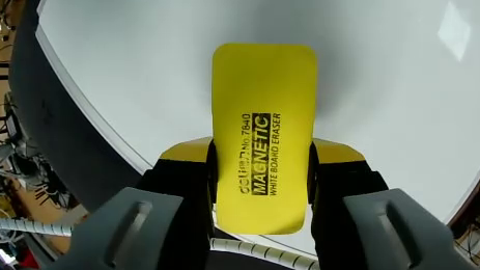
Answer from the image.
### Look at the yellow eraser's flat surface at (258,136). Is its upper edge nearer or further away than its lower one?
nearer

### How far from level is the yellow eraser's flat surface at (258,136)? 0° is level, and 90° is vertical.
4 degrees

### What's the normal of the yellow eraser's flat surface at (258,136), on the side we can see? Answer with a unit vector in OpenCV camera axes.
x=-0.11, y=0.27, z=-0.96

